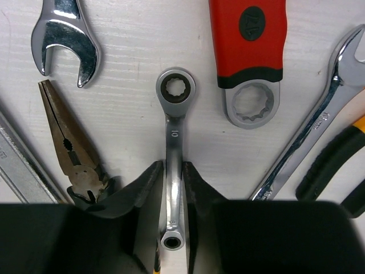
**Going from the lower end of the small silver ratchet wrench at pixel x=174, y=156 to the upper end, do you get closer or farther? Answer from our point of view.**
closer

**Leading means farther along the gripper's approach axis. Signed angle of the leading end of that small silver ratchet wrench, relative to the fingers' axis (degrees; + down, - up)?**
-64

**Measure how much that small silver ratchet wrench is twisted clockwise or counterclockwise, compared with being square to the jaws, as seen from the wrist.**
clockwise by 1°

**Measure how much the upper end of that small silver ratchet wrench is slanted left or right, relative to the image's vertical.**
right by 1°

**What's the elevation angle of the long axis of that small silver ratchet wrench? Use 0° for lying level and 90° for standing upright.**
2°

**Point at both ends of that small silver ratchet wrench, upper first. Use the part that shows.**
x=175, y=68 and x=173, y=250

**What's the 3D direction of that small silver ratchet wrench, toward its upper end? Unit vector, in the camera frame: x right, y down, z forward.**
x=0.03, y=-0.92, z=-0.40

